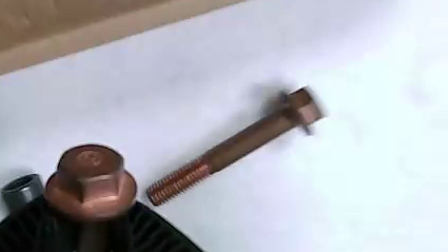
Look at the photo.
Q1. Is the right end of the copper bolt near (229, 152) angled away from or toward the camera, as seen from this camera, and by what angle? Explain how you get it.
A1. Ends: right (315, 101); left (149, 198)
Axis, left to right (right, down, forward): [0.85, -0.52, 0.05]
Result: Away from the camera by 2°.

